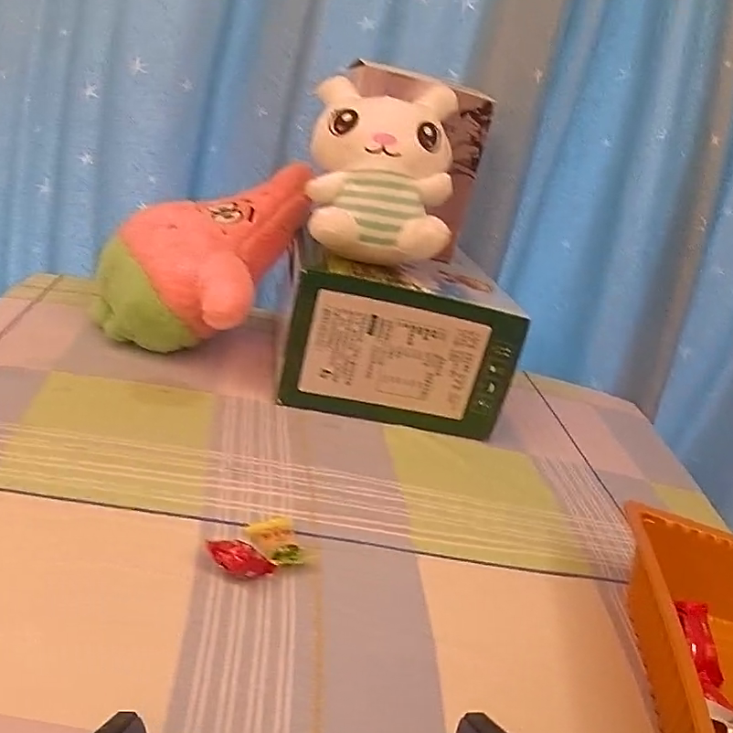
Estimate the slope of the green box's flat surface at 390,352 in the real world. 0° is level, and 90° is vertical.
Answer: 86°
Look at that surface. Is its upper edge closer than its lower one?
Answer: yes
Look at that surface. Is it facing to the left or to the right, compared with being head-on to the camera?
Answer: right
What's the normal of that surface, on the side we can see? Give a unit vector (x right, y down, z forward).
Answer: (0.13, 0.36, -0.93)
